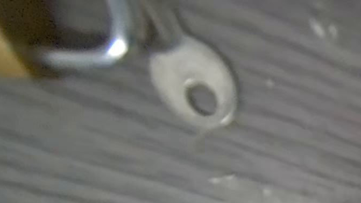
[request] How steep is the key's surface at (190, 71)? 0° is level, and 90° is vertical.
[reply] 1°
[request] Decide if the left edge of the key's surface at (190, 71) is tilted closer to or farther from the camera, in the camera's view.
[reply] farther from the camera
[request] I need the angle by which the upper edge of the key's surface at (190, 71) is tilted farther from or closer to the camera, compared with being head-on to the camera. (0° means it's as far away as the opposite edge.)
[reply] closer to the camera by 4°
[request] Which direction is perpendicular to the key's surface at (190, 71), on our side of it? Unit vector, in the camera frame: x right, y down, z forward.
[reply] (-0.49, 0.11, -0.86)
